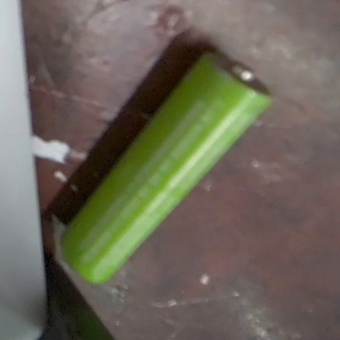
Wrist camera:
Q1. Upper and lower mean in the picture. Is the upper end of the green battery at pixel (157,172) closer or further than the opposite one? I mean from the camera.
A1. Closer.

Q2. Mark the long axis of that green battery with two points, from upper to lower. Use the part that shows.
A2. (247,68) and (73,269)

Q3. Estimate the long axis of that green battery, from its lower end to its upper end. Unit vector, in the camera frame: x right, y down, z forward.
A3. (0.60, -0.70, -0.39)

